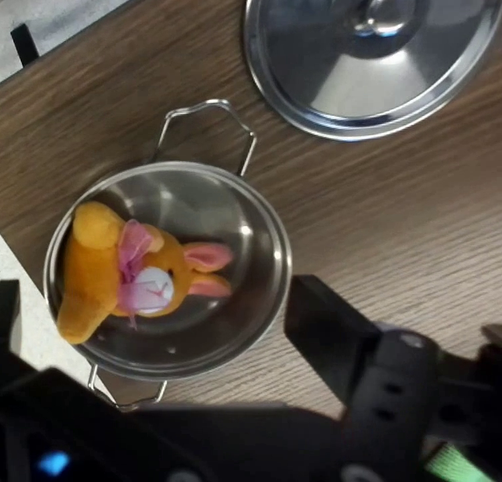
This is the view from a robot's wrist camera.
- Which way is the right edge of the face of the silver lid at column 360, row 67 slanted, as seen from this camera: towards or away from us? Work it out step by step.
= Normal (right, down, forward): (0.27, 0.36, -0.89)
Result: Away.
